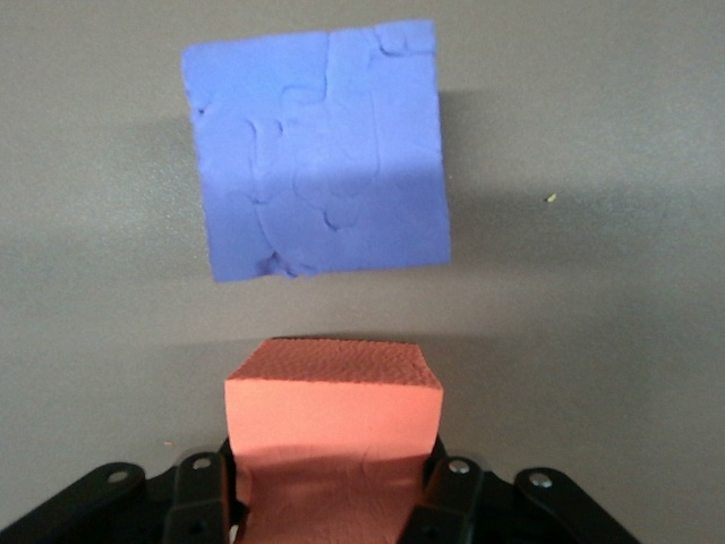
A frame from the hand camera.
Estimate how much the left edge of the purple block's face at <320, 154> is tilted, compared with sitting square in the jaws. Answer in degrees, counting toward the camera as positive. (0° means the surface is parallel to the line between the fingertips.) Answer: 0
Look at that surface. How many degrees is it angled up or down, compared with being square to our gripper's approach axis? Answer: 4 degrees down
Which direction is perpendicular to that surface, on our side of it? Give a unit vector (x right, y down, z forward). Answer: (0.00, 0.15, -0.99)
